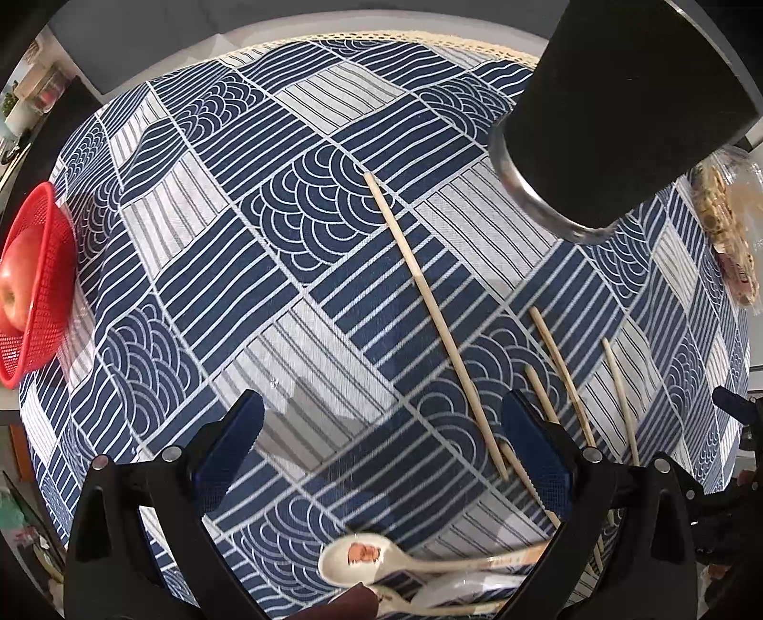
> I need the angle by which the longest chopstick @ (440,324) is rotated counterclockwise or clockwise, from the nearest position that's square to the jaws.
26 deg counterclockwise
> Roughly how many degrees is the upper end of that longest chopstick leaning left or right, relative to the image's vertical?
24 deg left
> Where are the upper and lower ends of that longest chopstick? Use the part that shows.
(365,172) and (504,480)
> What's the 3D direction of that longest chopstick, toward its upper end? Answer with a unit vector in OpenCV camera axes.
[-0.40, -0.91, 0.12]
